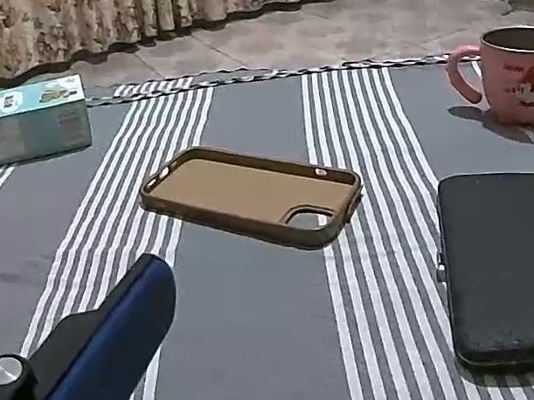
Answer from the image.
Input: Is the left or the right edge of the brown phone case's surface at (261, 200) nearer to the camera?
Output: The right edge
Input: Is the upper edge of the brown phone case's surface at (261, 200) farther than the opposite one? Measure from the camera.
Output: Yes
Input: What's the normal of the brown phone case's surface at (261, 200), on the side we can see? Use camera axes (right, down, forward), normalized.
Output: [-0.13, -0.83, -0.55]
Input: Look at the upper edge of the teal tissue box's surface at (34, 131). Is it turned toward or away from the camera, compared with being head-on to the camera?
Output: Toward the camera
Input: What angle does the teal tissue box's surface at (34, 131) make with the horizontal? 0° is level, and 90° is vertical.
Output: 87 degrees
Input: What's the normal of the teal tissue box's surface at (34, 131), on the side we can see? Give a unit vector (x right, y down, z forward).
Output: [0.38, 0.43, -0.82]
